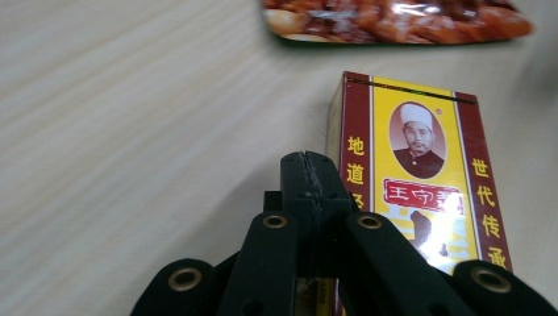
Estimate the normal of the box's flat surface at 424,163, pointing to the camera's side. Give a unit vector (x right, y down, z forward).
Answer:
[0.08, -0.39, -0.92]
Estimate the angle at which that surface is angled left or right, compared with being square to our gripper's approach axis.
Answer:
Right by 6°.
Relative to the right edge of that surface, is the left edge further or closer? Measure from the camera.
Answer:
Closer.
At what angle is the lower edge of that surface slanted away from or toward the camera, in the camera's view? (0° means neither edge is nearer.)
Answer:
Toward by 26°.
